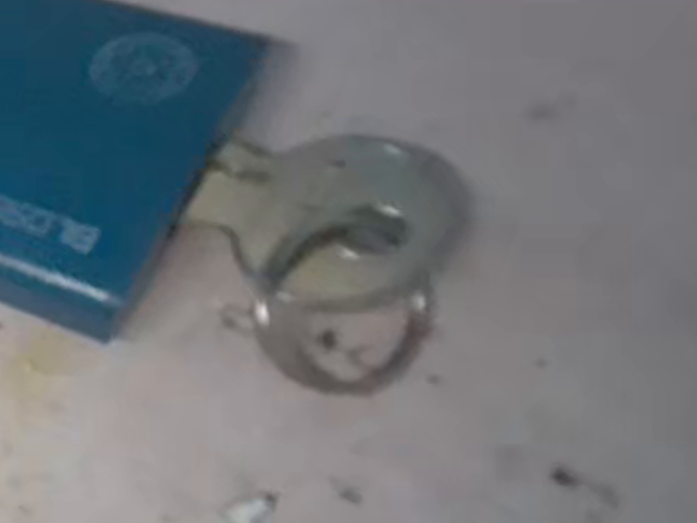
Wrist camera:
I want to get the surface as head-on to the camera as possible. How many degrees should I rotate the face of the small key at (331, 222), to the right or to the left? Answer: Turn it 10° left
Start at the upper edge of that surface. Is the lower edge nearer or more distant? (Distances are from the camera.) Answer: Nearer
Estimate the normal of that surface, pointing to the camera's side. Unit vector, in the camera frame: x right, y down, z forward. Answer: [0.17, -0.39, -0.90]
